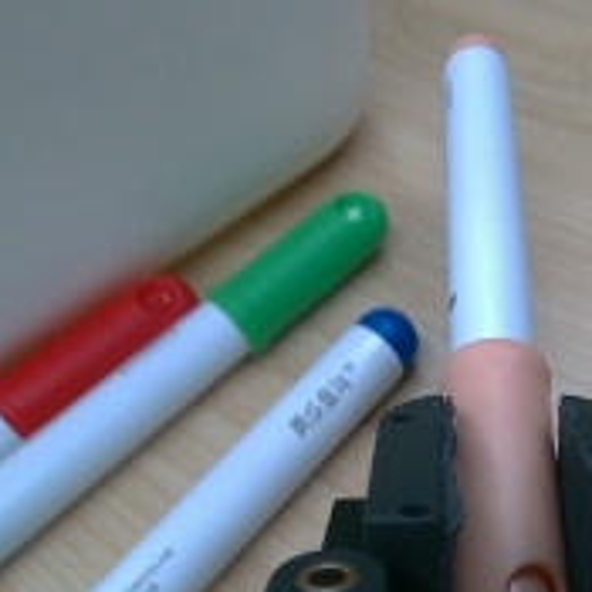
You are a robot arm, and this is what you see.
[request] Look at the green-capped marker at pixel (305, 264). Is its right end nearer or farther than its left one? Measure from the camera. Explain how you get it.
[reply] Ends: right (379, 204); left (230, 325)
Axis, left to right (right, down, forward): [0.73, -0.61, 0.31]
Result: farther
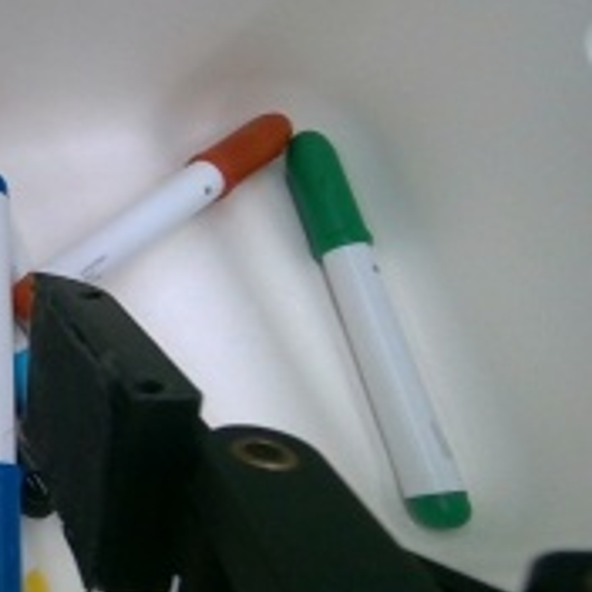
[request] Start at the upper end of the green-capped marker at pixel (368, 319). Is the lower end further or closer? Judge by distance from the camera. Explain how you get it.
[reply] Ends: lower (445, 527); upper (299, 133)
Axis, upper to lower (right, down, forward): [0.28, 0.94, -0.21]
Result: closer
